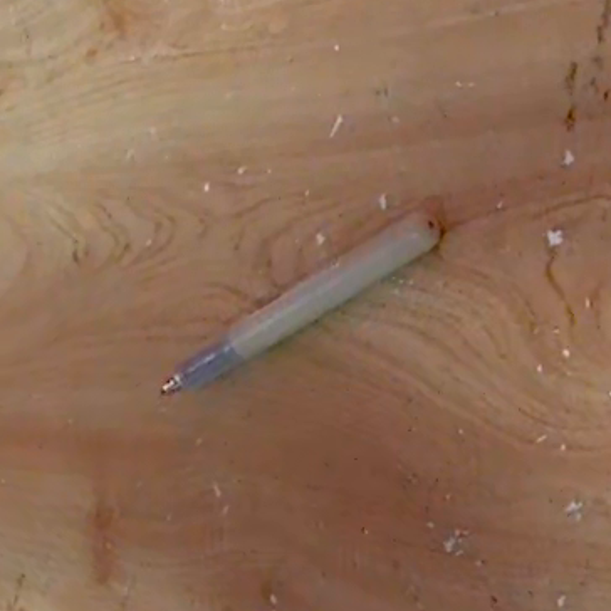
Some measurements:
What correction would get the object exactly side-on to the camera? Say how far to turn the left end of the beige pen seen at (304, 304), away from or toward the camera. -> turn it 44° toward the camera
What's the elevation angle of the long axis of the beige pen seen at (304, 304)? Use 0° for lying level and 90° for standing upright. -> 0°
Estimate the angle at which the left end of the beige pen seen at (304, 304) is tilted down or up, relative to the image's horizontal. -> 32° down
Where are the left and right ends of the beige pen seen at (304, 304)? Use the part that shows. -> (164, 392) and (438, 219)
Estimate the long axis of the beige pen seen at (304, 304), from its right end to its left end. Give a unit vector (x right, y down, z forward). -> x=-0.63, y=0.38, z=0.68
